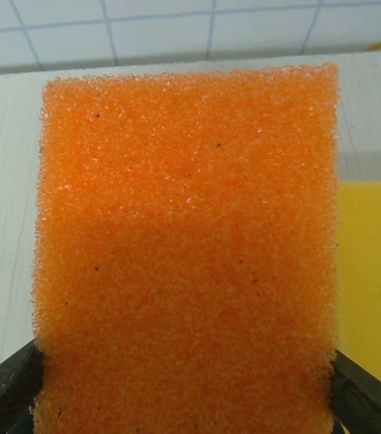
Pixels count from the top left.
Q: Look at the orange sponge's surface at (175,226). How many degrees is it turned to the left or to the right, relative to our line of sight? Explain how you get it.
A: Normal (right, down, forward): (-0.12, -0.08, -0.99)
Result: to the left by 10°
